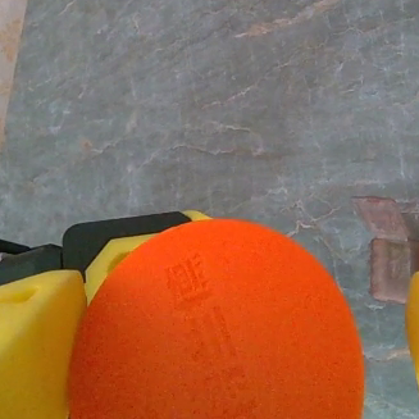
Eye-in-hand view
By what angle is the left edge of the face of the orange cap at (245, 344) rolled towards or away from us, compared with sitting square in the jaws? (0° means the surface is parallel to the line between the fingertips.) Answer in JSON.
{"direction": "towards", "degrees": 1}
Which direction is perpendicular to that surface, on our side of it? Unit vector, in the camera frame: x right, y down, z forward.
x=-0.05, y=-0.19, z=-0.98
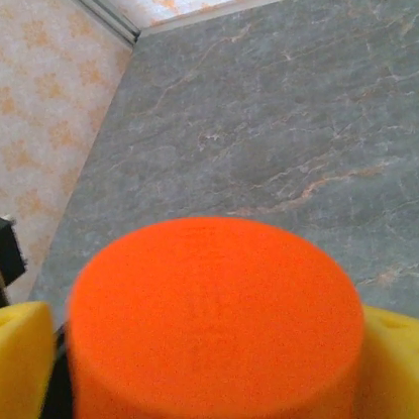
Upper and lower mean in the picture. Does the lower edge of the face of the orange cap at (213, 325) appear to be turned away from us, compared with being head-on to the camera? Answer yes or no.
no
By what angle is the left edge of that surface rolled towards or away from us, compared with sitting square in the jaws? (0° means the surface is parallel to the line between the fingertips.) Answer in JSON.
{"direction": "towards", "degrees": 1}
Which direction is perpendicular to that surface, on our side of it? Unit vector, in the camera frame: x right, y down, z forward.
x=0.03, y=-0.82, z=-0.57
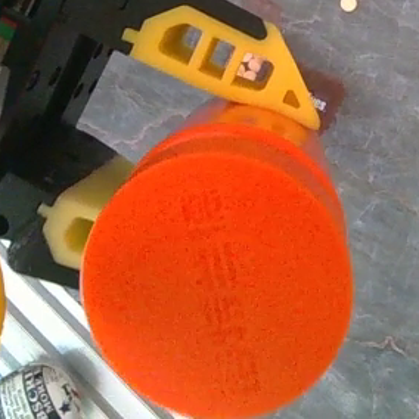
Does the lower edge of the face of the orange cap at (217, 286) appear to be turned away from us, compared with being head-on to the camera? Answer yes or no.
yes
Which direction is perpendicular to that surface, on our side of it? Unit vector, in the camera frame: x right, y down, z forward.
x=-0.13, y=0.28, z=-0.95
